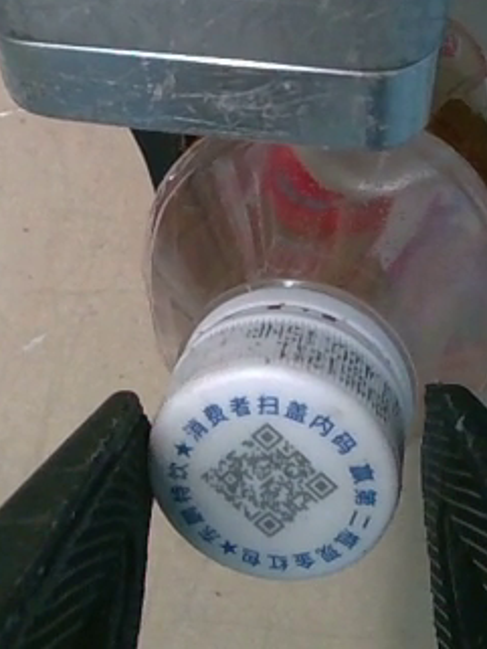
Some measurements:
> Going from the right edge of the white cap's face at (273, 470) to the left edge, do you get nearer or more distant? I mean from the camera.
more distant
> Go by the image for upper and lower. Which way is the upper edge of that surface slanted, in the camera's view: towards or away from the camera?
towards
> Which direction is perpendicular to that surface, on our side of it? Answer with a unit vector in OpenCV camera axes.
x=-0.19, y=0.44, z=-0.88
